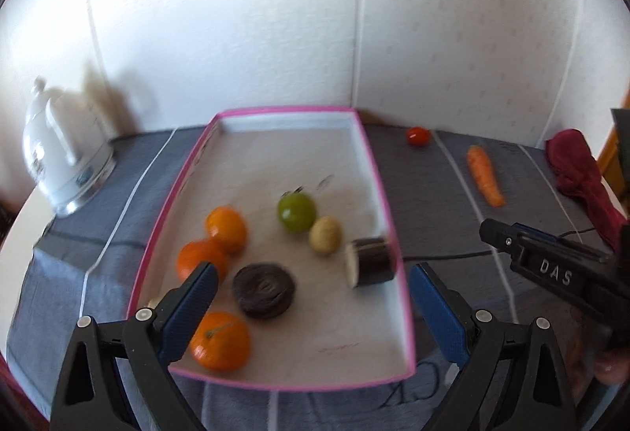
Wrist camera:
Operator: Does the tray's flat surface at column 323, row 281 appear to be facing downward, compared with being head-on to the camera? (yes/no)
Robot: no
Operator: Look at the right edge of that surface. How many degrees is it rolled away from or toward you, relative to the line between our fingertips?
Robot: toward by 1°
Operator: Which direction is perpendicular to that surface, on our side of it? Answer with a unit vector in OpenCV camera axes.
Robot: x=0.00, y=-0.62, z=-0.78
